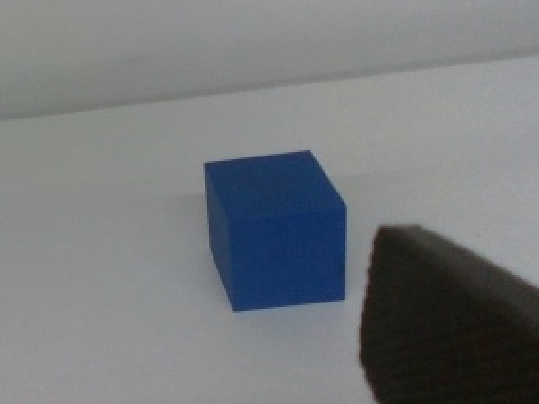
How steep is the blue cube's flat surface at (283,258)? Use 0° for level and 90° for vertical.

90°

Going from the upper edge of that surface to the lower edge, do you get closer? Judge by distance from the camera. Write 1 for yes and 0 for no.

0

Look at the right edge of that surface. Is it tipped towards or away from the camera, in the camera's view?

Away

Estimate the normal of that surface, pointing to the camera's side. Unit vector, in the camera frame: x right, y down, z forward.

(0.22, 0.54, -0.81)

